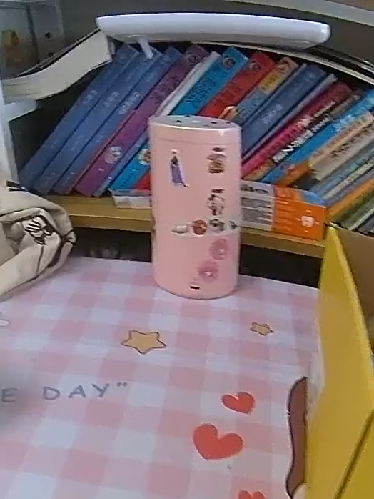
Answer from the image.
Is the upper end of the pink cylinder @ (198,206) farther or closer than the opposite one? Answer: closer
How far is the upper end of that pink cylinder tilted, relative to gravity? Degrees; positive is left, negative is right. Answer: 0
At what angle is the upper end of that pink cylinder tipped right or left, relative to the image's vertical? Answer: 0 degrees
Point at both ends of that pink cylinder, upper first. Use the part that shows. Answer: (196,116) and (195,297)
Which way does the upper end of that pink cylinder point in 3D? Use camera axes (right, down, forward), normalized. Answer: x=0.05, y=-0.93, z=-0.35
